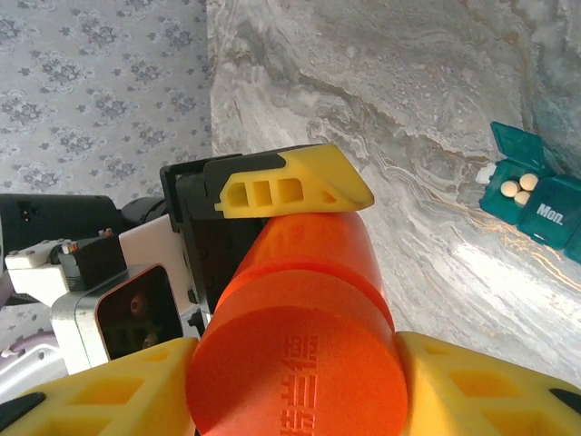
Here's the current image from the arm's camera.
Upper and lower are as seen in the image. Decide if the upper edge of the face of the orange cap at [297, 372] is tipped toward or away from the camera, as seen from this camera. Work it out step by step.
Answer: Normal (right, down, forward): (-0.10, 0.22, -0.97)
Result: Toward
